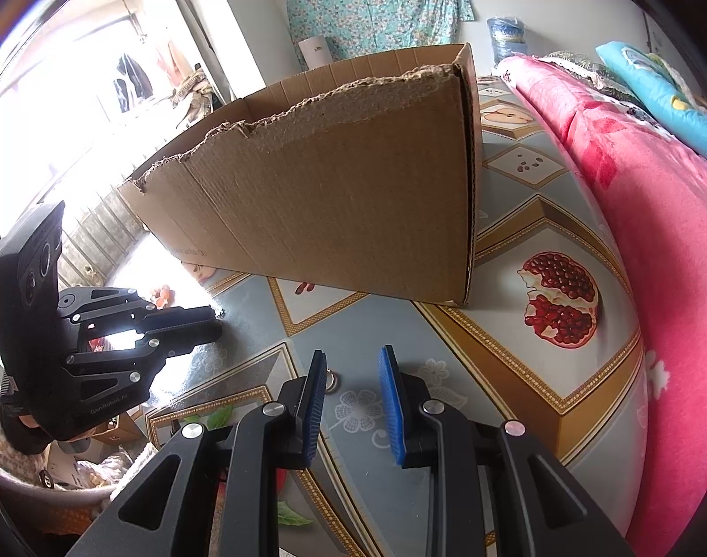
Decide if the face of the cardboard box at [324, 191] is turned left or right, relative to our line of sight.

left

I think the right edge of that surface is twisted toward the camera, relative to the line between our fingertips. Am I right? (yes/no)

yes

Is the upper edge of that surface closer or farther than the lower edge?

closer

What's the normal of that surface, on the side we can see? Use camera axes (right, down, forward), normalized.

(-0.35, 0.77, -0.54)

